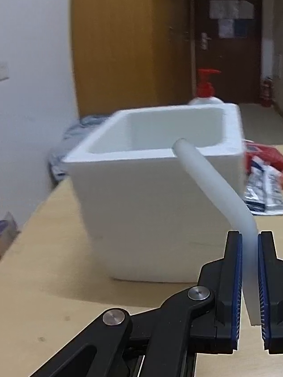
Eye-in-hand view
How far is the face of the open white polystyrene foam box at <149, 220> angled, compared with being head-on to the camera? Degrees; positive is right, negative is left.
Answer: -17
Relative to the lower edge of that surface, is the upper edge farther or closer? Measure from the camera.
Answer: Closer
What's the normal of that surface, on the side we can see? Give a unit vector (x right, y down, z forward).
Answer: x=-0.27, y=0.51, z=-0.82
